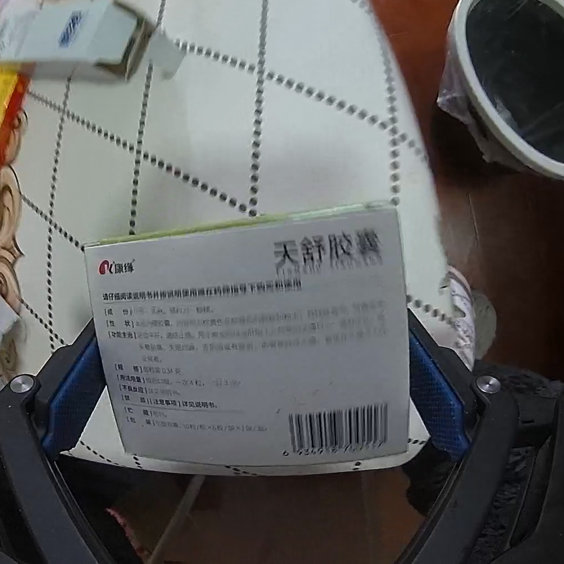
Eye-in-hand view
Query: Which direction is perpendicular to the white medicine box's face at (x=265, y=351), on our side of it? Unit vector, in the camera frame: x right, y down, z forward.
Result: [-0.10, 0.13, -0.99]
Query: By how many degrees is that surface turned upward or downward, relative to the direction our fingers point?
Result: 19° up
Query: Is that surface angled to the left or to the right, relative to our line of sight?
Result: left
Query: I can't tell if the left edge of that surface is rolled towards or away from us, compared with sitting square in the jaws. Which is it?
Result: away
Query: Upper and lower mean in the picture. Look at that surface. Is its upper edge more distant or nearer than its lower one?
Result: nearer
